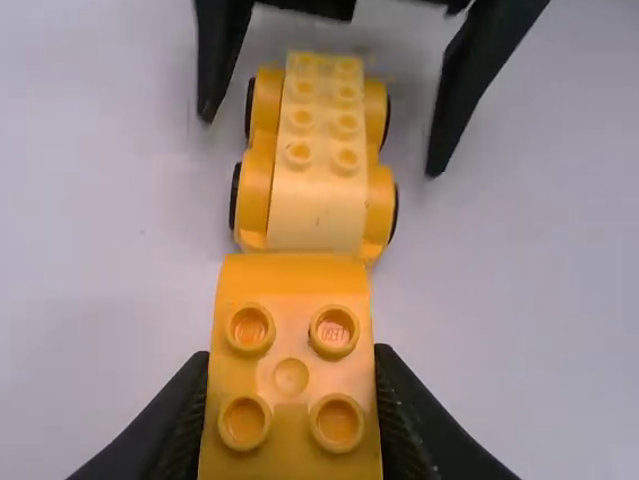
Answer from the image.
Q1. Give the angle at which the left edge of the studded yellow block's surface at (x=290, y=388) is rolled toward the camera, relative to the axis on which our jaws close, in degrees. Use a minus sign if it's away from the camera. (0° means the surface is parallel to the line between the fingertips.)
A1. 1

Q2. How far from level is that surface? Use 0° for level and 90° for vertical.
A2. 7 deg

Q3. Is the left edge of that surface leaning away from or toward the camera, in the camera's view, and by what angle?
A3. 1 deg toward

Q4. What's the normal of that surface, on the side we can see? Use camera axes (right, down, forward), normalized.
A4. [0.07, -0.41, -0.91]

